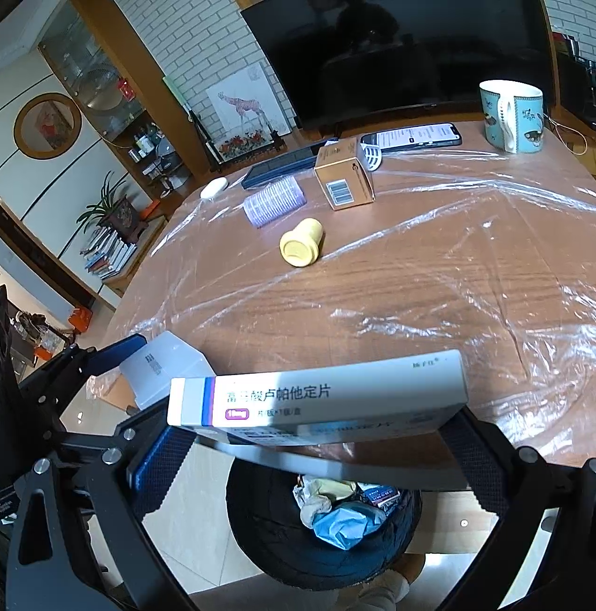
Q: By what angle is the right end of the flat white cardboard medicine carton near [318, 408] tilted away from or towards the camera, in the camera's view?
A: towards by 7°
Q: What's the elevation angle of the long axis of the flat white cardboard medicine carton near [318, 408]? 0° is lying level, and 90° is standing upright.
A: 16°
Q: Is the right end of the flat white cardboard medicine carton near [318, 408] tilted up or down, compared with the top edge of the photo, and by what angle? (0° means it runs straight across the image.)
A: up by 3°
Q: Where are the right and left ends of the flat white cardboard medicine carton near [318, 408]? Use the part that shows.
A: [468, 392] and [168, 406]
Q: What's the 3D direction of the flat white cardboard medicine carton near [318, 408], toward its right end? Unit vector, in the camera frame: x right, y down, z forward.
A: x=0.99, y=-0.07, z=-0.14
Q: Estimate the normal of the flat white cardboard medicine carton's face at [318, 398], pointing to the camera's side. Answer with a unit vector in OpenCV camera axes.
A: x=-0.23, y=-0.45, z=-0.87
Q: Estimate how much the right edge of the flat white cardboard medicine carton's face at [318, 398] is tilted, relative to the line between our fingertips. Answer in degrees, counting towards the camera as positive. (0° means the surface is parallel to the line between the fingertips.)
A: 9
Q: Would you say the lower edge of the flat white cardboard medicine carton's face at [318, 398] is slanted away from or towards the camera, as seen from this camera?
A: towards
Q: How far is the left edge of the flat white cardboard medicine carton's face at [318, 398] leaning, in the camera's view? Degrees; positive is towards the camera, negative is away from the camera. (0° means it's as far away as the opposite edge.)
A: -10
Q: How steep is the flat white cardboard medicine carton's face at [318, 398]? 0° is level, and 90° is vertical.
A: 15°
